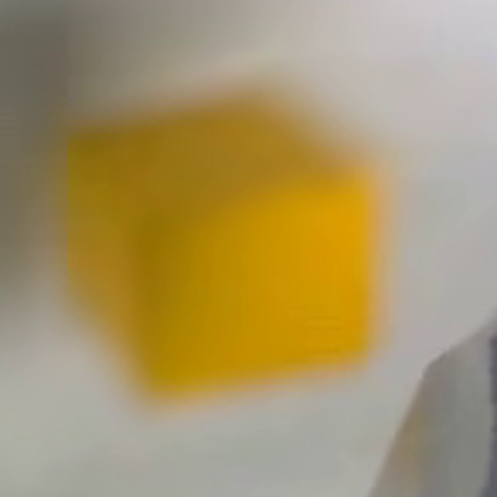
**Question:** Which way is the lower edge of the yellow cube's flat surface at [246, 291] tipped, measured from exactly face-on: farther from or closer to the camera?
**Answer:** farther

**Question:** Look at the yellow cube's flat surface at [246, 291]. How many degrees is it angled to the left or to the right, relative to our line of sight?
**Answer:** right by 26 degrees

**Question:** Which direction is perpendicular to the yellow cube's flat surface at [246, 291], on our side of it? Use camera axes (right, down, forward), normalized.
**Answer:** [0.40, 0.42, -0.81]

